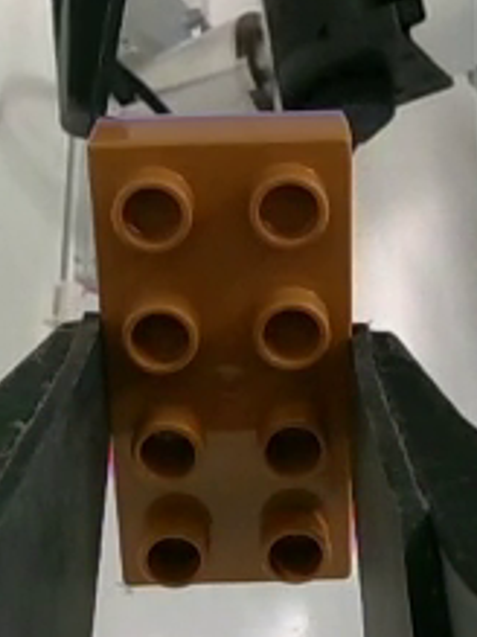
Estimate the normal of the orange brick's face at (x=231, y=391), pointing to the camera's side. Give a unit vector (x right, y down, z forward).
(0.00, 0.42, -0.91)
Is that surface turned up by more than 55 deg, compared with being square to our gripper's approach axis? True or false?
False
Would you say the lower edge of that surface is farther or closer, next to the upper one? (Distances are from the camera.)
Farther
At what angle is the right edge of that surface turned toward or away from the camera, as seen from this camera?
0 deg
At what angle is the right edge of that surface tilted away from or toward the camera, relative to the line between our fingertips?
Away by 2 deg
